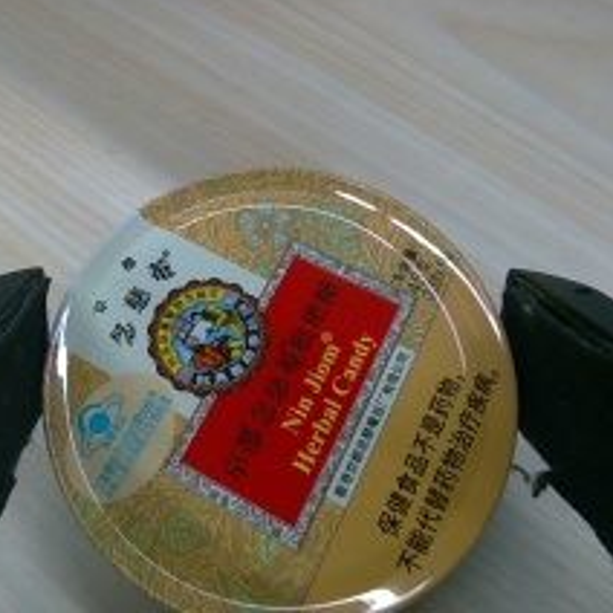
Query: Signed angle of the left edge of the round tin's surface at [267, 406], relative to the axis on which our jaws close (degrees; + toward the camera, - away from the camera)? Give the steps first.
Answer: Normal (right, down, forward): (0.07, -0.33, -0.94)
Line between the fingertips: (0.99, 0.00, 0.15)
Result: -4
